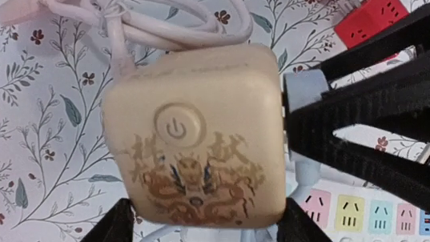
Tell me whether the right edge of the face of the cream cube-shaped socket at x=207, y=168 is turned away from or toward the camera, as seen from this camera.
toward
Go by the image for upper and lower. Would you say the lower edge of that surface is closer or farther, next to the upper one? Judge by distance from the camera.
farther
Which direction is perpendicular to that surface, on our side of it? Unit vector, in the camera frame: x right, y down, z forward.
x=-0.19, y=0.35, z=-0.92
